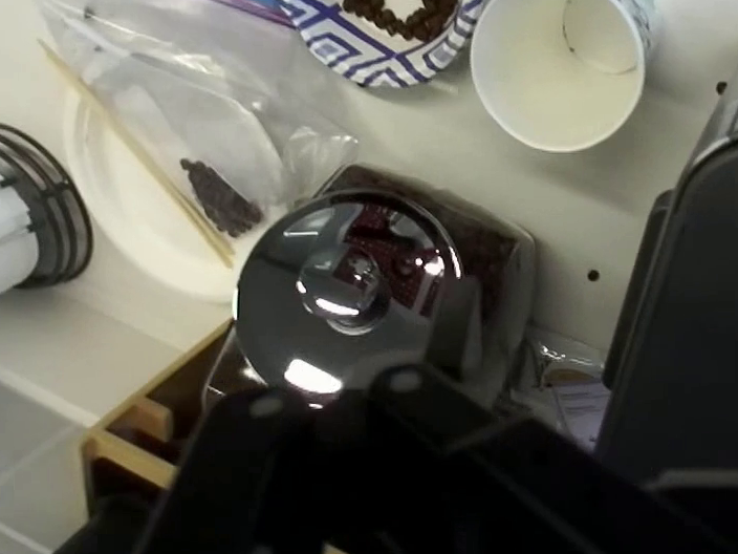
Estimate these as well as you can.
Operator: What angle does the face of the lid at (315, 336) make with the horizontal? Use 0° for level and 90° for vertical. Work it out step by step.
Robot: Normal (right, down, forward): x=-0.10, y=-0.13, z=-0.99
Up: x=-0.51, y=0.47, z=-0.72
Result: 45°.
